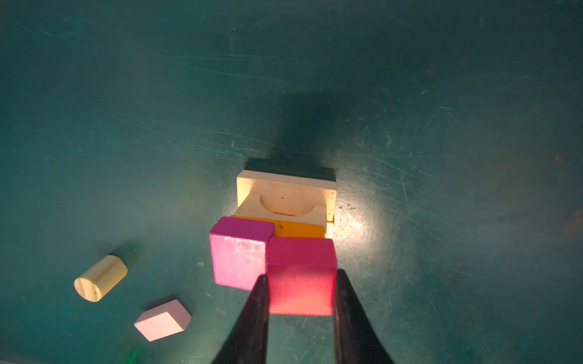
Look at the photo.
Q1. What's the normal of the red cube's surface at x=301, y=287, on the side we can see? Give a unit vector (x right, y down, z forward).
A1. [-0.02, 0.32, -0.95]

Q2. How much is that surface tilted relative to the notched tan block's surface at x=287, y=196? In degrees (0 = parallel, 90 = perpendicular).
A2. 9 deg

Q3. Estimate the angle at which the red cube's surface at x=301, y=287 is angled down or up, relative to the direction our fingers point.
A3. 12 deg up

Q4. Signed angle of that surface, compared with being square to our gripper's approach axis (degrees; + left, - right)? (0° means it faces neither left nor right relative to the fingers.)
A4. 1

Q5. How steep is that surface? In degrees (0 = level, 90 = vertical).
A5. 10 deg

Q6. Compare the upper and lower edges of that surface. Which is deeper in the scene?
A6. lower

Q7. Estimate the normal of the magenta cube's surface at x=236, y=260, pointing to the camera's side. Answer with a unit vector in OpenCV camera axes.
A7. [-0.18, 0.34, -0.92]

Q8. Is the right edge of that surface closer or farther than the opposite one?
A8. closer

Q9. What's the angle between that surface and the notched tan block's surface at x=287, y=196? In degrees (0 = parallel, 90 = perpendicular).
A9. 1 deg

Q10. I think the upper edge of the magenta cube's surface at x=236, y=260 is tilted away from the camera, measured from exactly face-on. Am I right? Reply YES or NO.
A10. NO

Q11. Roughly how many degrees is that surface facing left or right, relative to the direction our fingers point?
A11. 10 deg left

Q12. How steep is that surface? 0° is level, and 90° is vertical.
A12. 3 deg

